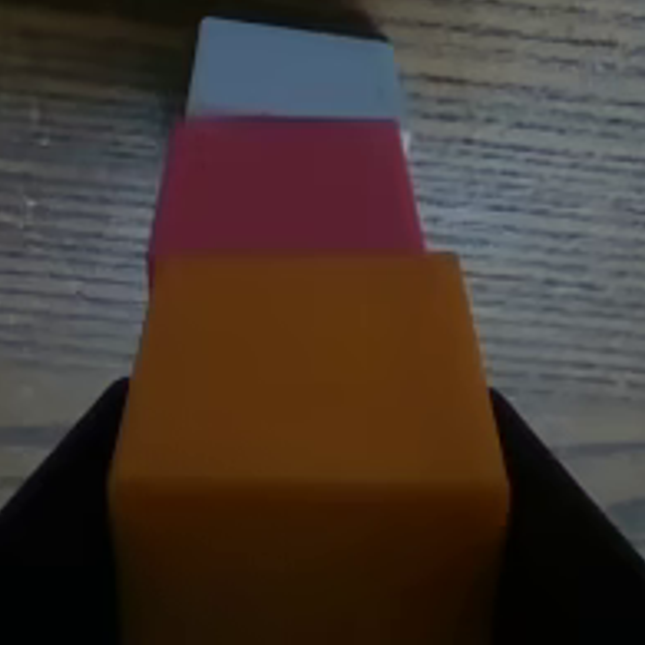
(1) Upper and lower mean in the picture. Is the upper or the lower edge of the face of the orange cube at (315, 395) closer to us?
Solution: the lower edge
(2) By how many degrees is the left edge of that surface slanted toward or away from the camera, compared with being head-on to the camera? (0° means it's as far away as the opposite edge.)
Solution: toward the camera by 5 degrees
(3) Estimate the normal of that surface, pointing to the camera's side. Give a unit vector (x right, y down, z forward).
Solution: [0.07, -0.72, -0.69]
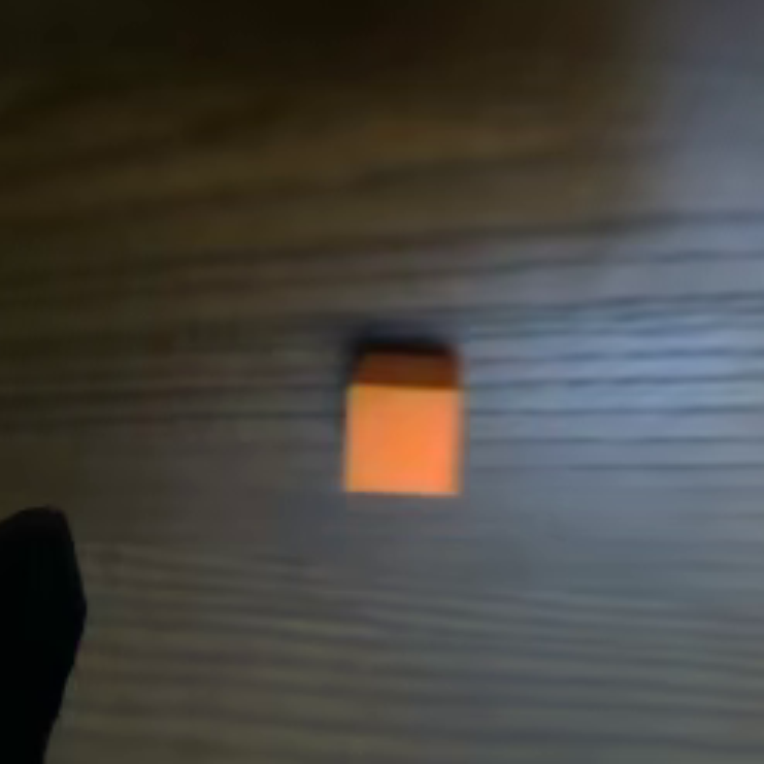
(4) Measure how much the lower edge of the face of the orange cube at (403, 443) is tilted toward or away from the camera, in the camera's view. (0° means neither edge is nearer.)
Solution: away from the camera by 8 degrees
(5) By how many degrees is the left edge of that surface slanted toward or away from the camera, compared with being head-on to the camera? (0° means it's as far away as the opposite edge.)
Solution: away from the camera by 6 degrees
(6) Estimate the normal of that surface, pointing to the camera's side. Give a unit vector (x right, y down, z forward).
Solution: [-0.13, 0.08, -0.99]
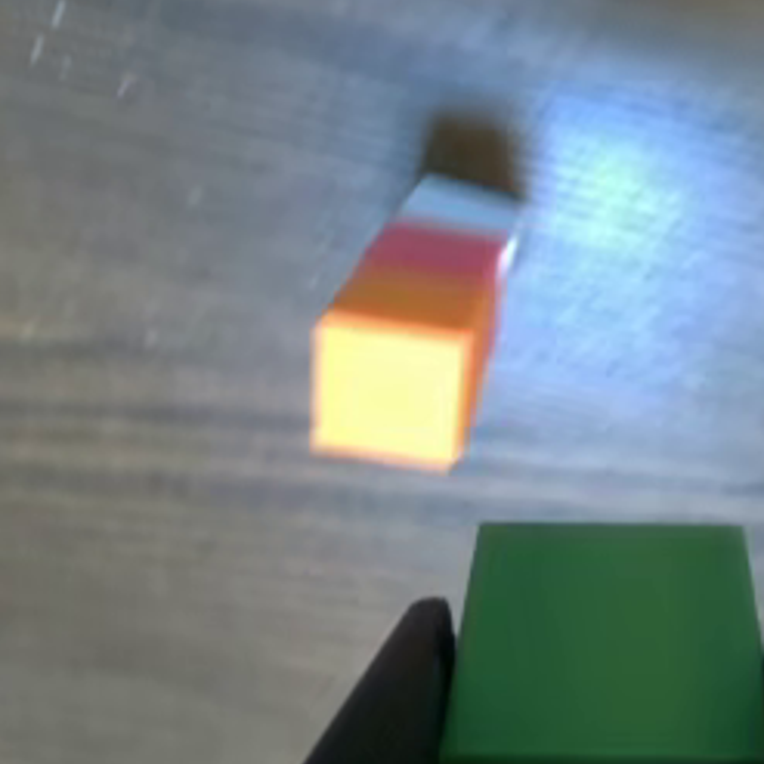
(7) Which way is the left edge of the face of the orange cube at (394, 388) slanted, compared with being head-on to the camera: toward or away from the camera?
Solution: away from the camera
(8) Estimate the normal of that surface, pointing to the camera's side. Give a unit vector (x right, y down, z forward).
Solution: [-0.24, 0.52, -0.82]
